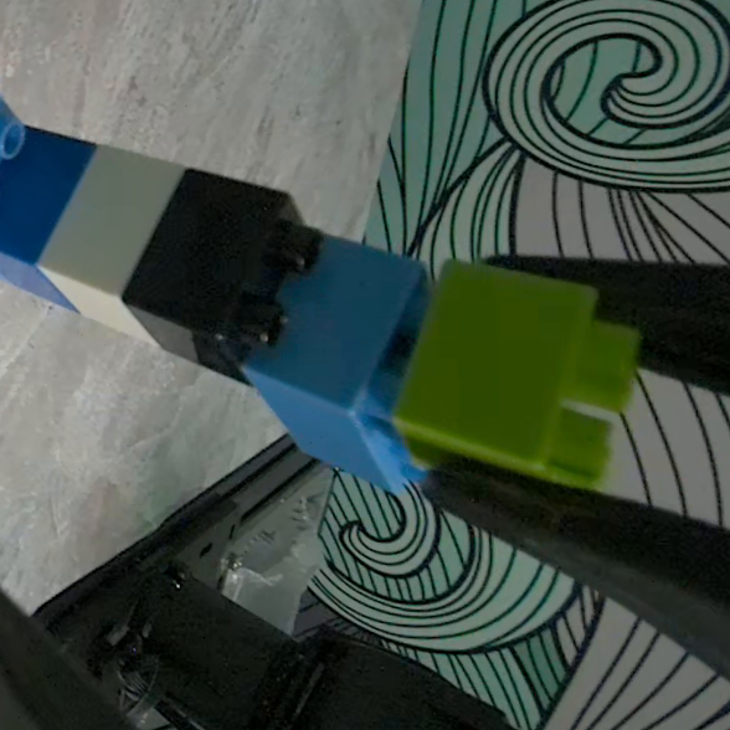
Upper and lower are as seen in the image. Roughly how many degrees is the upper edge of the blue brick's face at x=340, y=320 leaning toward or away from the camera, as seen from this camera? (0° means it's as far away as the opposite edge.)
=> Away by 17 degrees.
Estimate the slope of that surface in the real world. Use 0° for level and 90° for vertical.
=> 78 degrees.
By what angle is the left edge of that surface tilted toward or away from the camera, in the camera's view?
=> Toward by 4 degrees.
